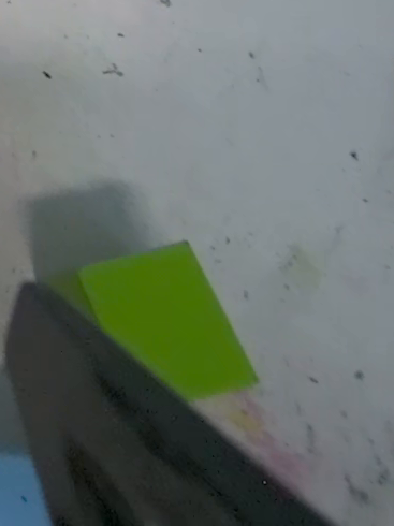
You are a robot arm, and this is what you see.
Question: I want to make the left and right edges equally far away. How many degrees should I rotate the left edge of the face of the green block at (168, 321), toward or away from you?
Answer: turn it away from me by 25°

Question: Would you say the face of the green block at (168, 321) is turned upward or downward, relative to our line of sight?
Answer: up

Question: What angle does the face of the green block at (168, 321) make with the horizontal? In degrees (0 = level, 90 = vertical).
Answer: 2°

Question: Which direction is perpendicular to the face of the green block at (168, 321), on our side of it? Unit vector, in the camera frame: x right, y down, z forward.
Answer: [0.45, -0.21, -0.87]

